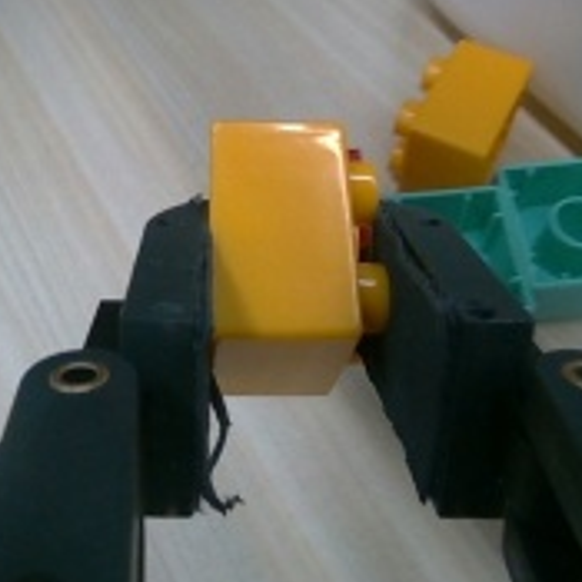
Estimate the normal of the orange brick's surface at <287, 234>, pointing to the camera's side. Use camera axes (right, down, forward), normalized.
(0.06, -0.32, -0.94)

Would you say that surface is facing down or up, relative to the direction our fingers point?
Up.

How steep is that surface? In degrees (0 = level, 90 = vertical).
8°.

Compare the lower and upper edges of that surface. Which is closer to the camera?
Lower.

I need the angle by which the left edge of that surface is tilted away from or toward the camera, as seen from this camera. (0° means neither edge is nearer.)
3° toward.

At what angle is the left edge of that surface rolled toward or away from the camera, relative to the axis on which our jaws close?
2° away.

